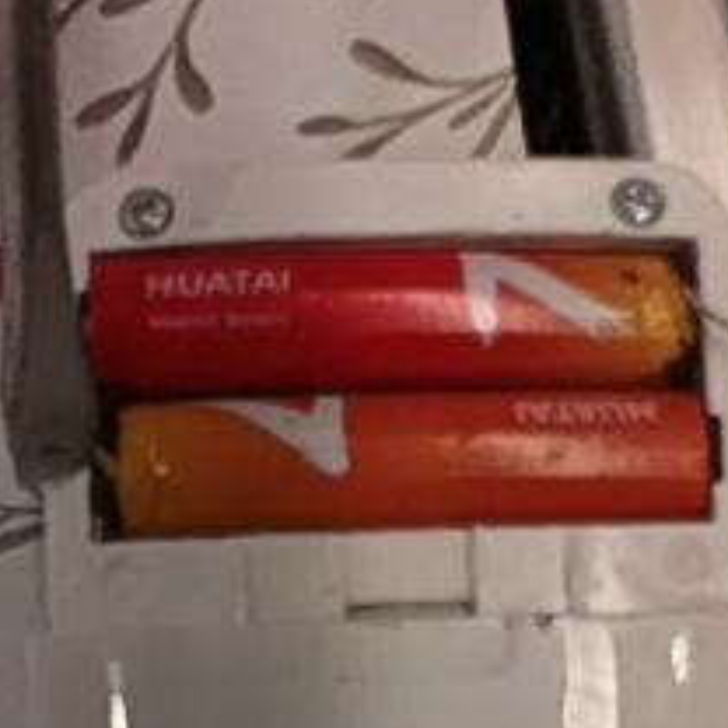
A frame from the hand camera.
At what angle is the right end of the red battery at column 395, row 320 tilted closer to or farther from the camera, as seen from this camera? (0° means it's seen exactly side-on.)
Farther by 3°
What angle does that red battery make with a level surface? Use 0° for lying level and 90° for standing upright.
8°
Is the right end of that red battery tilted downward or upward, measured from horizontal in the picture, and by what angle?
Down by 1°
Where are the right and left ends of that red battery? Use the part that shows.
column 697, row 332 and column 93, row 325
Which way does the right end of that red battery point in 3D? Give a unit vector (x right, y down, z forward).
x=1.00, y=0.01, z=0.02
